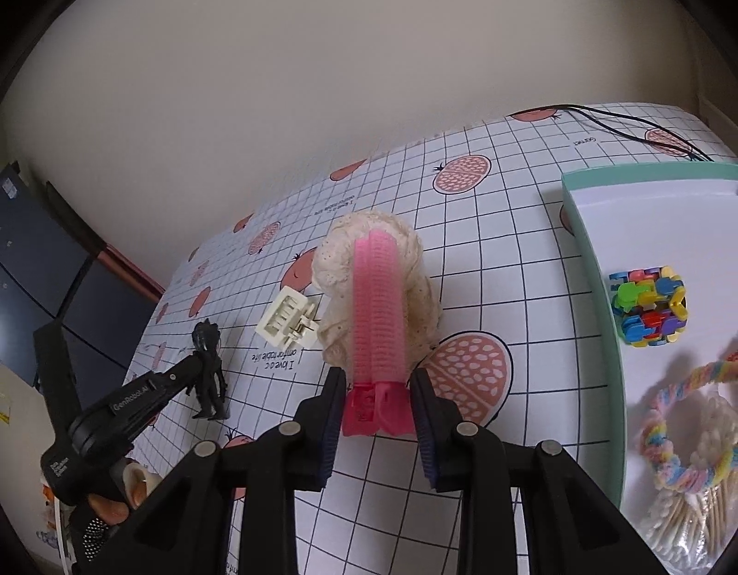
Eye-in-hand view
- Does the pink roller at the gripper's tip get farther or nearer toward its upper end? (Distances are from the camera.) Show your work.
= Ends: upper (x=379, y=229); lower (x=377, y=436)
Axis, lower to upper (right, down, forward): x=0.02, y=-0.84, z=0.54
Result: Farther
